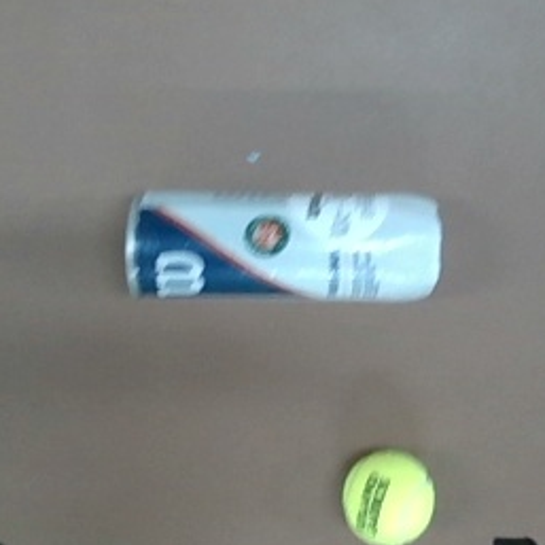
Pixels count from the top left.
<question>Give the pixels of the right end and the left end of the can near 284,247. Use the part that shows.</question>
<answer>440,250 and 126,244</answer>
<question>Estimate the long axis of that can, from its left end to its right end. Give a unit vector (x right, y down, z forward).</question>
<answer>(1.00, 0.02, -0.01)</answer>
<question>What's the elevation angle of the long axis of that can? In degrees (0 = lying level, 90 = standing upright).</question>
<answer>2°.</answer>
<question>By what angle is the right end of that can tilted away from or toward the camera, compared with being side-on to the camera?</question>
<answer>0°.</answer>
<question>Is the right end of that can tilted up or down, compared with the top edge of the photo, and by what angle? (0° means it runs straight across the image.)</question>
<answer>Down by 1°.</answer>
